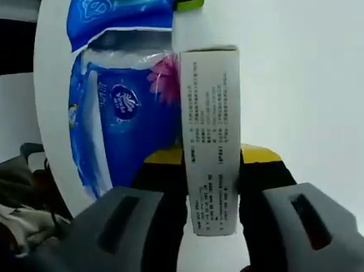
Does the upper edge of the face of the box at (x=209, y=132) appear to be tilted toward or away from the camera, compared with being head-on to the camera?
toward the camera
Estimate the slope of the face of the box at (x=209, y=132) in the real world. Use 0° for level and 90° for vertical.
6 degrees
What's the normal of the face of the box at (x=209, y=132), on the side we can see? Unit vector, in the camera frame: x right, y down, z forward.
[-0.18, 0.24, -0.95]
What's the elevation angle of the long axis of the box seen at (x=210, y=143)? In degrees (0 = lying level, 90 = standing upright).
6 degrees
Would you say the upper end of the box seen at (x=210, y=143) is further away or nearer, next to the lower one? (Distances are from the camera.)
nearer
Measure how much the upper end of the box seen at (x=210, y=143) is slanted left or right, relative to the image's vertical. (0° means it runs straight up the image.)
left by 2 degrees
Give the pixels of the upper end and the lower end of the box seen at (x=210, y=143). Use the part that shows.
(x=206, y=48) and (x=214, y=235)
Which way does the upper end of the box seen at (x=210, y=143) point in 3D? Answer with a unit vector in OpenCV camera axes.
[-0.04, -0.97, -0.24]
